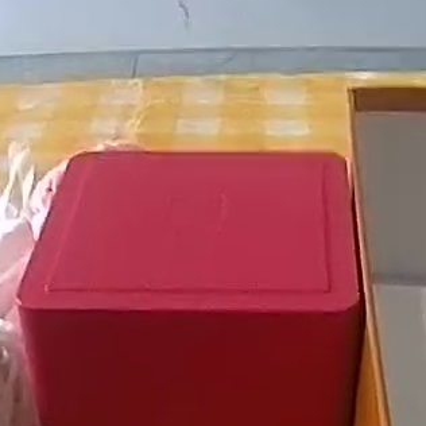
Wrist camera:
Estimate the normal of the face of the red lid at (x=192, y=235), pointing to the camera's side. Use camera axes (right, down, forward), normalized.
[-0.03, -0.86, -0.50]
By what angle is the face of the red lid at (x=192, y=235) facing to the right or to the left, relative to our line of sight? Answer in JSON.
{"direction": "left", "degrees": 4}
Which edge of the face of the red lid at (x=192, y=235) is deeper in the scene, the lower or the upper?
the upper edge
